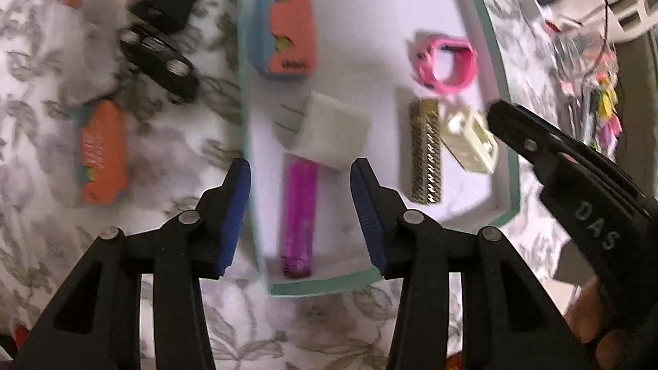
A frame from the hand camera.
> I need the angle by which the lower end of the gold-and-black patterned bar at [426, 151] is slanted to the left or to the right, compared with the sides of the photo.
To the right by 2°
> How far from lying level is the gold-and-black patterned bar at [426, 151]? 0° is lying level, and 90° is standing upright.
1°
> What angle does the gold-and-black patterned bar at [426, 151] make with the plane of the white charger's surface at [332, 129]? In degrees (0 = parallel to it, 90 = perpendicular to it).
1°
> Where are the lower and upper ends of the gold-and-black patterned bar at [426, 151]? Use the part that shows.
[426, 204] and [423, 98]
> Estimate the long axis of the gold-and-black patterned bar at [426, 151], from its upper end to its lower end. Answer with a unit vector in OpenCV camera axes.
[0.01, 0.99, 0.12]
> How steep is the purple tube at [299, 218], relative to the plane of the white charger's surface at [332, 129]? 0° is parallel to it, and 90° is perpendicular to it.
3°
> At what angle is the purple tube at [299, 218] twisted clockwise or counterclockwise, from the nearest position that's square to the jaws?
Clockwise by 3°
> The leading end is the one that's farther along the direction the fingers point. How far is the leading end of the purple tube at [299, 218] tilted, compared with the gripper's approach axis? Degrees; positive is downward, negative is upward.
-58
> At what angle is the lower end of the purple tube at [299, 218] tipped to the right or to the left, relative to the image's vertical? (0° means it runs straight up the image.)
To the left by 3°
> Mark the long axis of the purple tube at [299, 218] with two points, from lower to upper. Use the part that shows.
[296, 278] and [303, 157]
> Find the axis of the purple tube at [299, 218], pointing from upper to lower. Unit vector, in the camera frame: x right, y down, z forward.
[-0.04, 1.00, 0.04]
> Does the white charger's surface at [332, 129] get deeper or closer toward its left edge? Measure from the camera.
Closer
